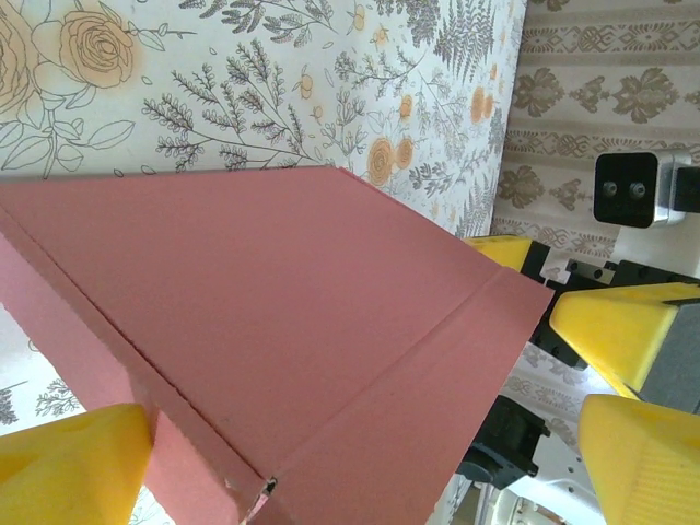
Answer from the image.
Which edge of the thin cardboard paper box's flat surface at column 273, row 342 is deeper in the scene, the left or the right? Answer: The right edge.
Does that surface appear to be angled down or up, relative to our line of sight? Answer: Up.
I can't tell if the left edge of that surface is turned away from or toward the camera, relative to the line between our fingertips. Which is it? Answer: Toward the camera.
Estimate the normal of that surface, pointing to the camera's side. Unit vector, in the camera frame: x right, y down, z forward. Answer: [0.33, -0.83, -0.45]
